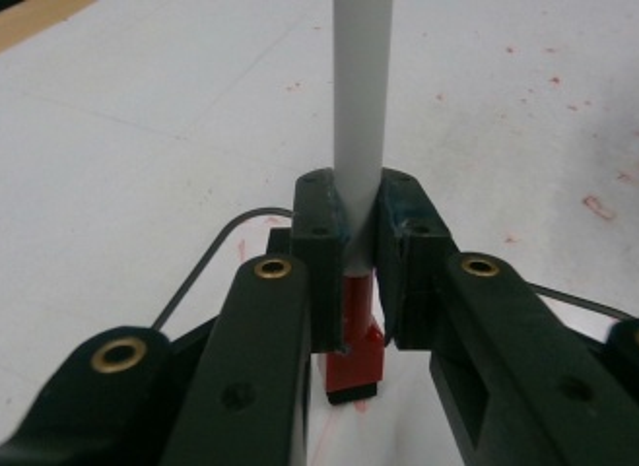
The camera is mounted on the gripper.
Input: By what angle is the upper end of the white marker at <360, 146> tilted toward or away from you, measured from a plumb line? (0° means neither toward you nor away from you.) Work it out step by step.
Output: Ends: upper <362, 0>; lower <359, 275>
Axis, lower to upper (right, down, forward): [-0.04, -0.84, -0.54]
Up: [-0.01, -0.63, -0.77]
Result: 18° away from me
